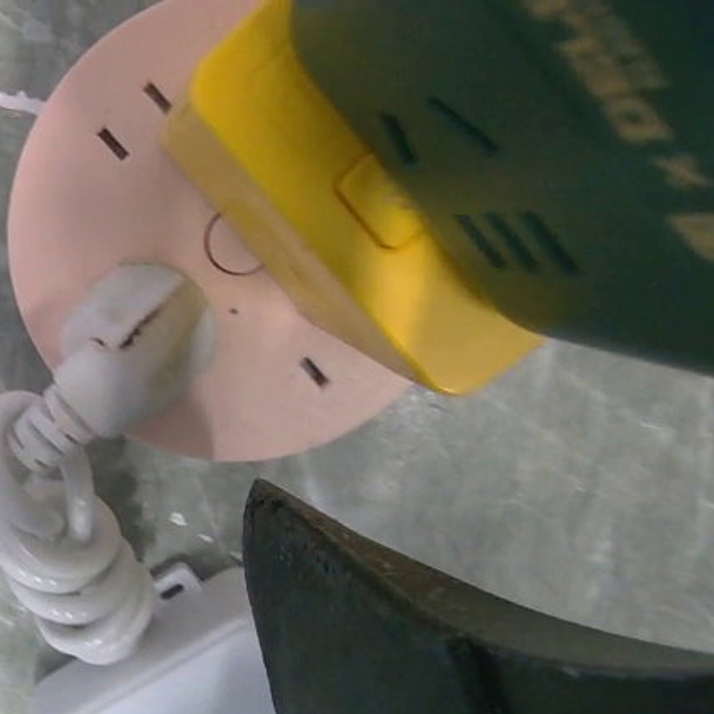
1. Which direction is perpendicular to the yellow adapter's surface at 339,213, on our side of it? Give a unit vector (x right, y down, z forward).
x=0.23, y=0.22, z=-0.95
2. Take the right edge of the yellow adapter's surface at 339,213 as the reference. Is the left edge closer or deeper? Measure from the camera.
Closer.
